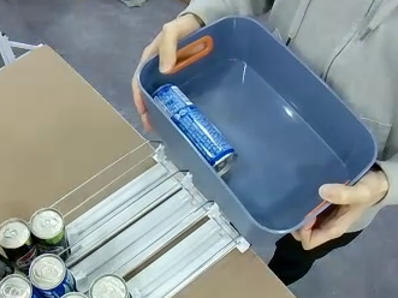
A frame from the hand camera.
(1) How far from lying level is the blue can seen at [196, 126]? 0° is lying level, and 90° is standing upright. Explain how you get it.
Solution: Ends: upper [160, 87]; lower [231, 166]
Axis, lower to upper (right, down, forward): x=-0.61, y=-0.71, z=0.35
Up: x=0.08, y=-0.55, z=-0.83
Result: 3°.
